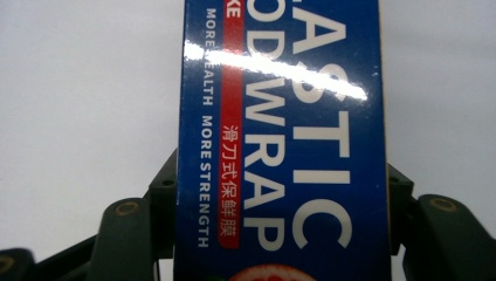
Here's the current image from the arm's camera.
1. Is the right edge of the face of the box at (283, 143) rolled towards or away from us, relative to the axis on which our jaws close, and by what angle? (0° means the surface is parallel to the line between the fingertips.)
2 degrees towards
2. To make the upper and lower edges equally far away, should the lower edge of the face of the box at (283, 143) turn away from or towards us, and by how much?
Turn it 6 degrees away from us
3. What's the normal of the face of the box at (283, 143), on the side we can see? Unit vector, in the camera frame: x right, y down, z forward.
(-0.03, -0.11, -0.99)
